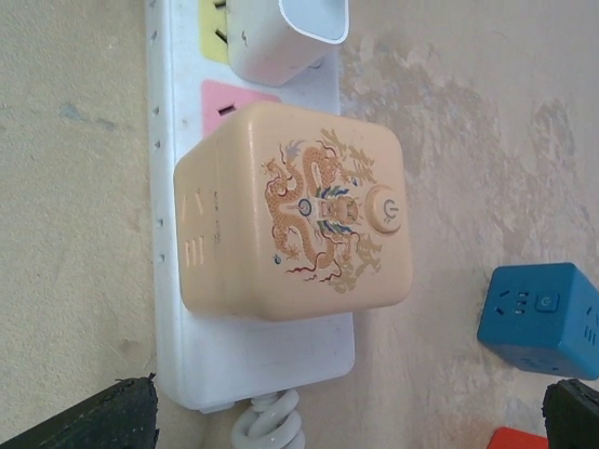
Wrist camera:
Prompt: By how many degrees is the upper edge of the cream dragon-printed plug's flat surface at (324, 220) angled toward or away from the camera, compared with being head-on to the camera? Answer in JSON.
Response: {"direction": "away", "degrees": 9}

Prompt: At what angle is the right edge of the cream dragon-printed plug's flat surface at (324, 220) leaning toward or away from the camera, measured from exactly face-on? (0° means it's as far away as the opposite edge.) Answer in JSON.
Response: {"direction": "away", "degrees": 34}

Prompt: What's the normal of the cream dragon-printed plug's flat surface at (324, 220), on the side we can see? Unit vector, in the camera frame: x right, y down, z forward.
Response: [0.50, -0.13, -0.86]

